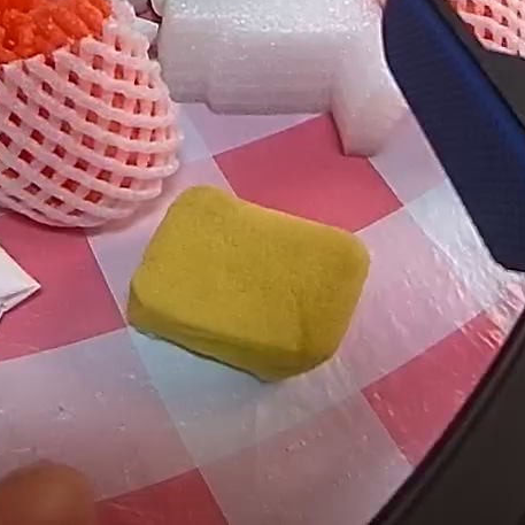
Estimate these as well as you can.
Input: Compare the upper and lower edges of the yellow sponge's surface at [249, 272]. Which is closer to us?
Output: Lower.
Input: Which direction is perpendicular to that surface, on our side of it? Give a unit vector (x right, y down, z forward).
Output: x=0.21, y=-0.37, z=-0.90
